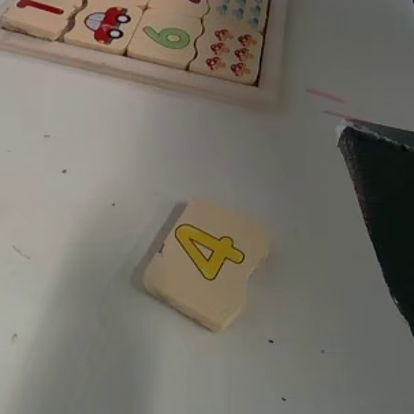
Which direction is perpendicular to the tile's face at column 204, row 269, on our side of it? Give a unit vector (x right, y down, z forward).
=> (0.21, -0.54, -0.81)
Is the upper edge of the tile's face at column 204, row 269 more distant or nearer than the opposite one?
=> more distant
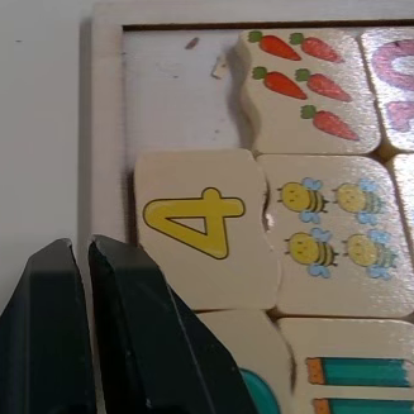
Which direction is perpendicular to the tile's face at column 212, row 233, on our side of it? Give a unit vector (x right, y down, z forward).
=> (0.21, -0.42, -0.88)
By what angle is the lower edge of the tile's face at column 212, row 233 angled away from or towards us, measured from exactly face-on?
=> 23 deg towards
